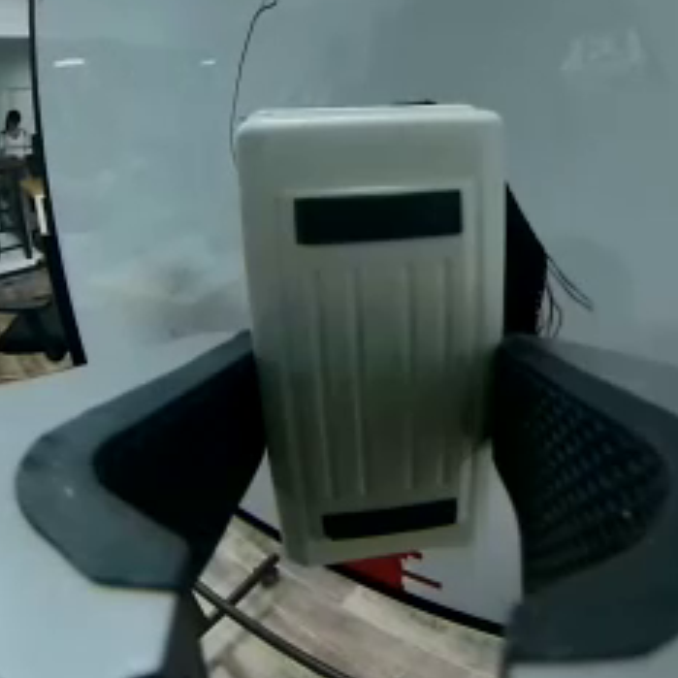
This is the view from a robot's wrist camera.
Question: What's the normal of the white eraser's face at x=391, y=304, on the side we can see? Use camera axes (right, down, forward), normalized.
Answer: x=0.05, y=0.49, z=-0.87

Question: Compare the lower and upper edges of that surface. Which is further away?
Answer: Lower.

